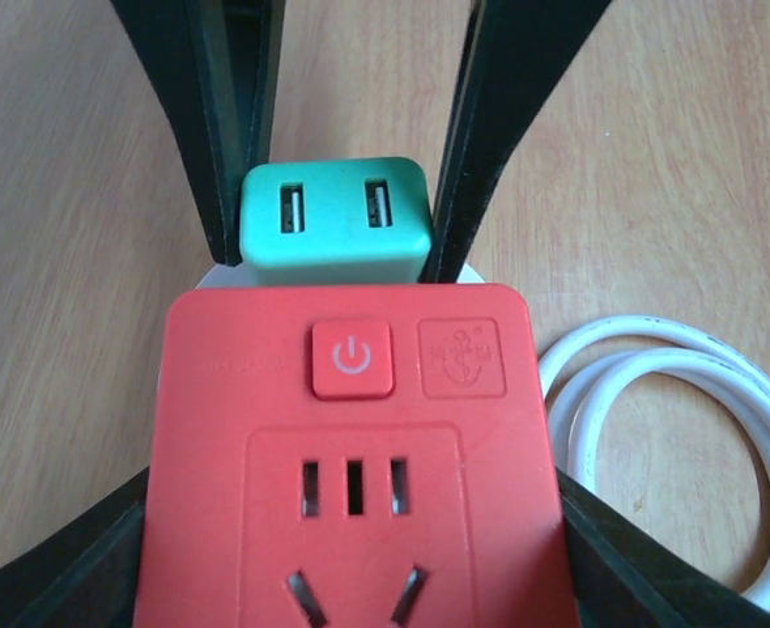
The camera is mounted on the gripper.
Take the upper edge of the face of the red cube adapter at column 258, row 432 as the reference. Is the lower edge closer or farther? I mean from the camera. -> closer
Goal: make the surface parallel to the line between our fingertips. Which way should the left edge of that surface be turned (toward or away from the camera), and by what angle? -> turn it away from the camera by 2 degrees
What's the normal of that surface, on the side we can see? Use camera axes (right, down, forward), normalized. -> (0.08, -0.36, -0.93)
